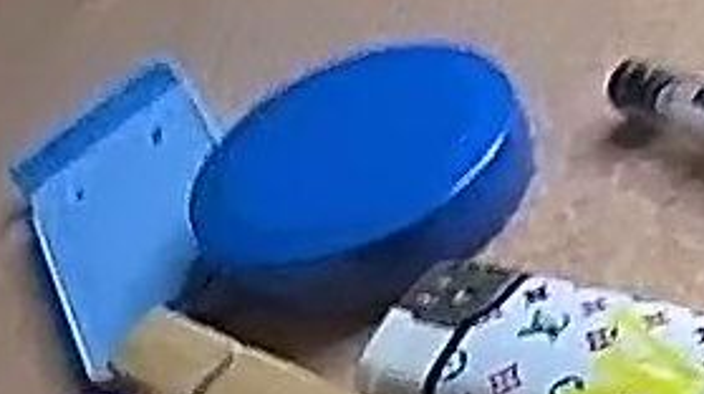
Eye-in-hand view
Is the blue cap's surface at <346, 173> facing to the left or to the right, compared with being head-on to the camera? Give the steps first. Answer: Normal (right, down, forward): (-0.38, -0.70, -0.60)
Result: to the left
